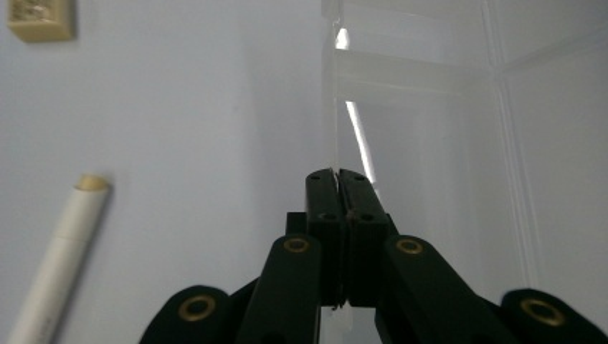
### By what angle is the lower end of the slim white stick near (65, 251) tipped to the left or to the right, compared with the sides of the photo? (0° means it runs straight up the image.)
23 degrees to the left.

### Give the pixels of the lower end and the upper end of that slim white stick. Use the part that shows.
(26, 343) and (95, 176)

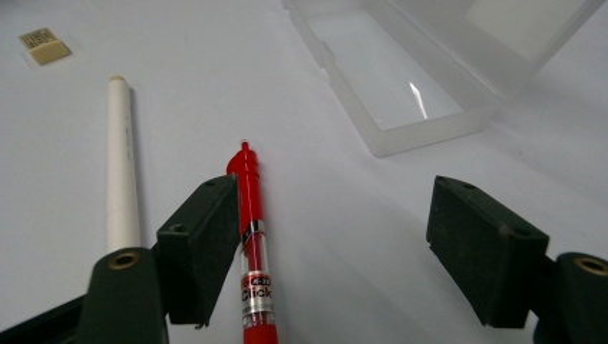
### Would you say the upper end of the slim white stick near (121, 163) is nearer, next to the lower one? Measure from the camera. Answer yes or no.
No.

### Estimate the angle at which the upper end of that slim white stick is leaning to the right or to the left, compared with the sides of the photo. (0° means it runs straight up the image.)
2 degrees to the left.

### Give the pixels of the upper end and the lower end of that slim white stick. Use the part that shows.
(117, 76) and (124, 249)

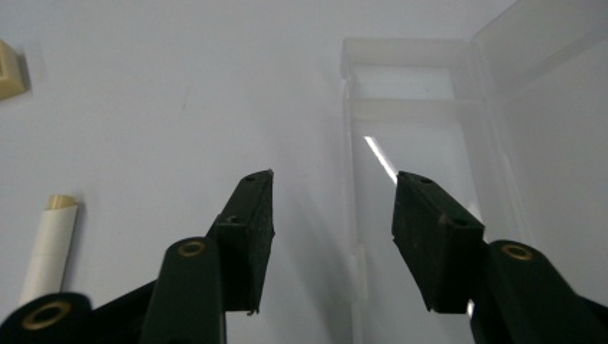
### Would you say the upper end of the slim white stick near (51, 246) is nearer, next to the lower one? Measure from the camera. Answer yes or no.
No.

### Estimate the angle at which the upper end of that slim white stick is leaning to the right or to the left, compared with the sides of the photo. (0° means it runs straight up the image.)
14 degrees to the right.

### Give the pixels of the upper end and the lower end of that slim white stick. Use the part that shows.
(64, 196) and (37, 302)

